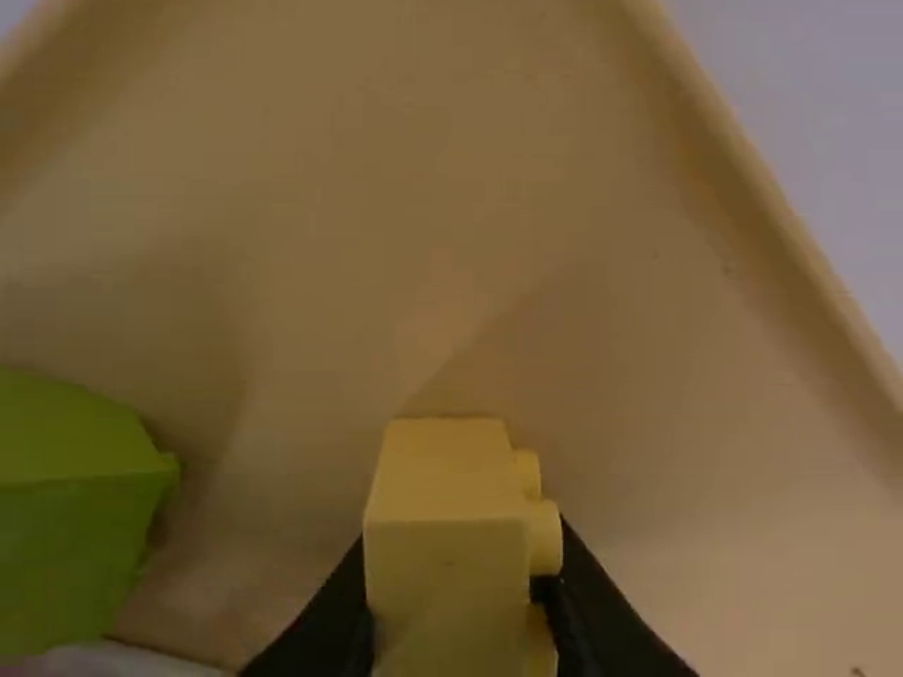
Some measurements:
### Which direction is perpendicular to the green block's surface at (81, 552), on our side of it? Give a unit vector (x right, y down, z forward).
[0.85, 0.40, -0.34]

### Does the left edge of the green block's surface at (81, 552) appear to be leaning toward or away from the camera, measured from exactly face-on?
toward

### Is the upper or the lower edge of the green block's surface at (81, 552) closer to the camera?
upper

